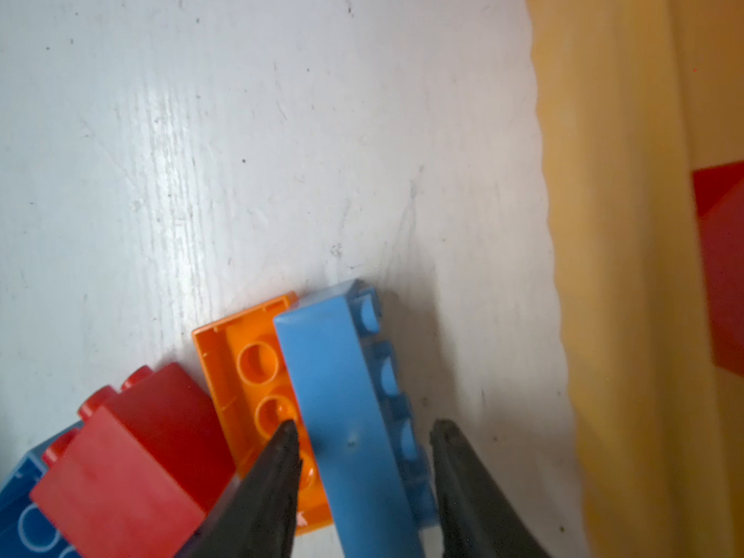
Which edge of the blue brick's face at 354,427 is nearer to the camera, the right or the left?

Right.

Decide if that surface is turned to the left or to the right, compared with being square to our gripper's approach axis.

Left.

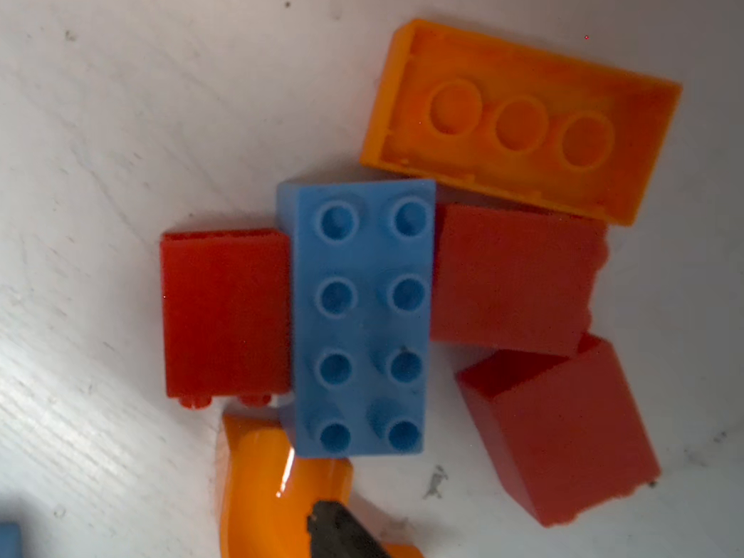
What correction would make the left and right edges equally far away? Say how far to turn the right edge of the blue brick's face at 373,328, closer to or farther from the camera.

Turn it 21° closer to the camera.

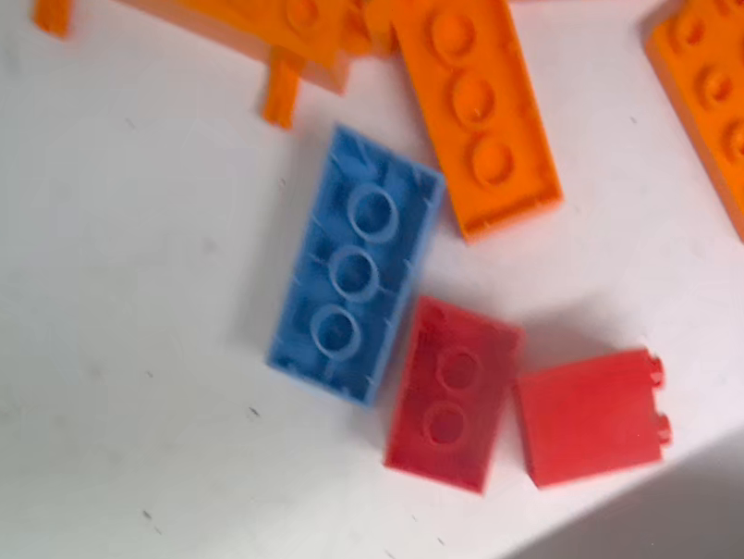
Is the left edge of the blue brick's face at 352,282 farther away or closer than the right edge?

Farther away.

